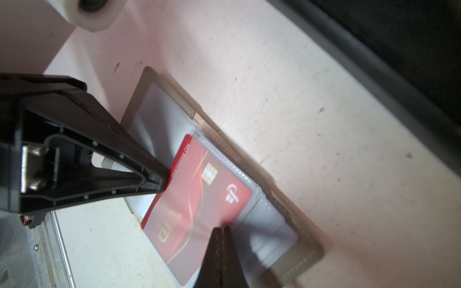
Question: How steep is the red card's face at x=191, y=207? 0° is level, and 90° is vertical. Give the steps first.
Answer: Normal (right, down, forward): x=-0.40, y=0.02, z=-0.92
Up: x=-0.43, y=0.04, z=-0.90
Result: 2 degrees.

